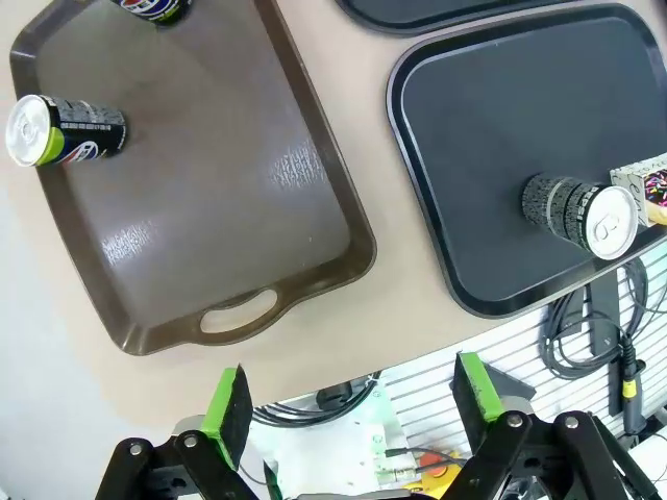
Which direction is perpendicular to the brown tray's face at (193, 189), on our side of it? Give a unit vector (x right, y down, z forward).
(-0.02, 0.26, -0.97)
